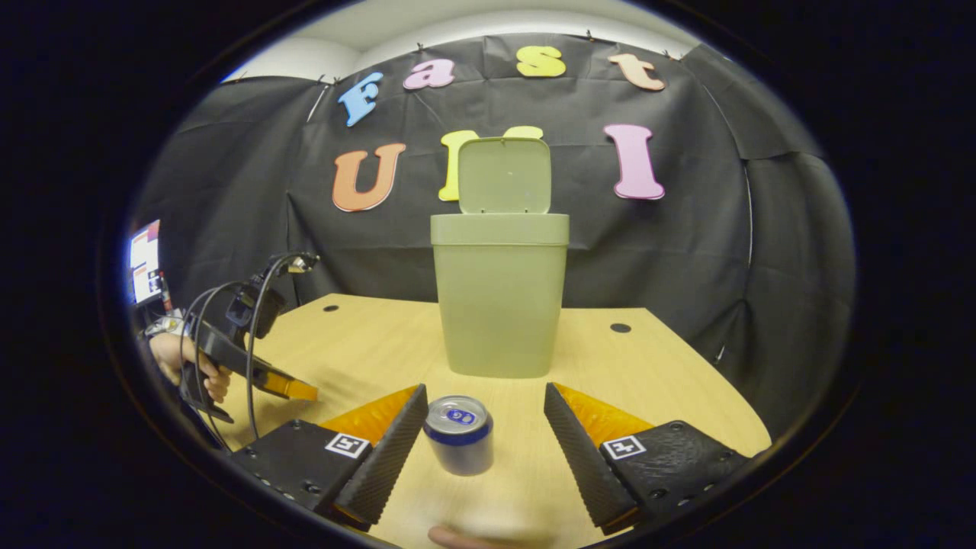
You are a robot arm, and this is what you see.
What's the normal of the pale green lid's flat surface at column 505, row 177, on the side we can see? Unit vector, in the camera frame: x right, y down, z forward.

x=-0.13, y=0.28, z=-0.95

